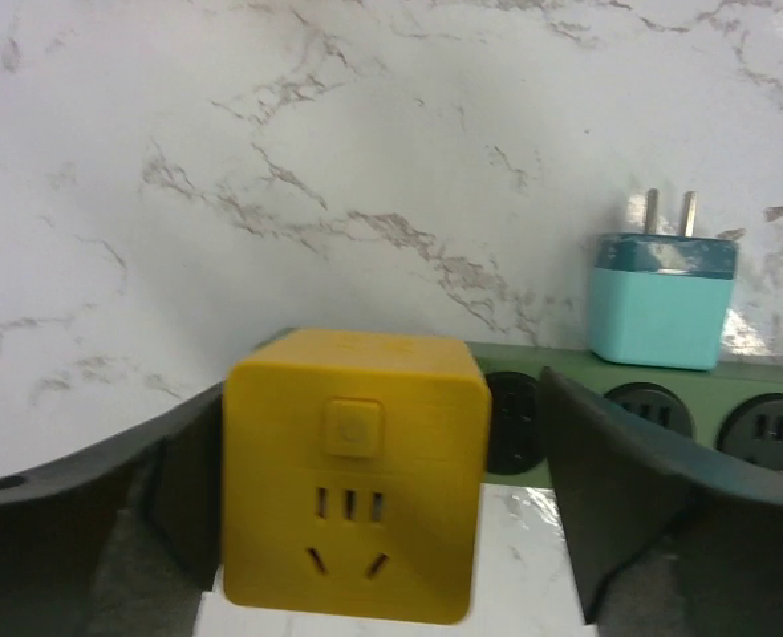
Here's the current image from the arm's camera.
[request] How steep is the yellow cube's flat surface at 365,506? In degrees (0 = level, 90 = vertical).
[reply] 3 deg
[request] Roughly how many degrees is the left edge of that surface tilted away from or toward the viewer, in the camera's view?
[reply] away by 6 deg
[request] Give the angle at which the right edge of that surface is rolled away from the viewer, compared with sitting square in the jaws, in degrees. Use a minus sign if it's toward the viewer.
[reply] -1
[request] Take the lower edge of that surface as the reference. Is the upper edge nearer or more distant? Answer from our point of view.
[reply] nearer
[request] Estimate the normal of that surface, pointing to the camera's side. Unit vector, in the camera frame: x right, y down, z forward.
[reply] (-0.04, 0.15, -0.99)
